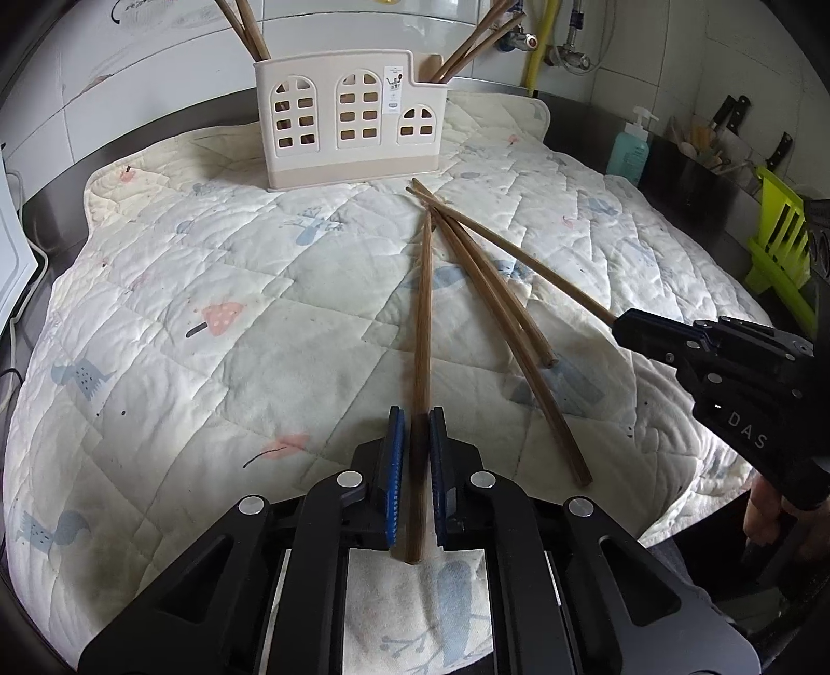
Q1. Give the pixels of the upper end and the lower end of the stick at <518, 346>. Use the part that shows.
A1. <436, 213> and <587, 485>

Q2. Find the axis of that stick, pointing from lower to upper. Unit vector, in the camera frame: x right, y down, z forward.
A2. (-0.25, -0.74, 0.62)

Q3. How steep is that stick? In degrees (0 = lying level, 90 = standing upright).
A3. 0°

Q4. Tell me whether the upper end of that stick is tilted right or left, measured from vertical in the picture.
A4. left

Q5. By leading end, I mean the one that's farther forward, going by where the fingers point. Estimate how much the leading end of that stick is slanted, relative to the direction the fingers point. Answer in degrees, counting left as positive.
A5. 18

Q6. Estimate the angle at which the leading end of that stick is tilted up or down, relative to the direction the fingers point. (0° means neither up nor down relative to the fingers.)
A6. 34° up

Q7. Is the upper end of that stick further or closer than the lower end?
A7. further

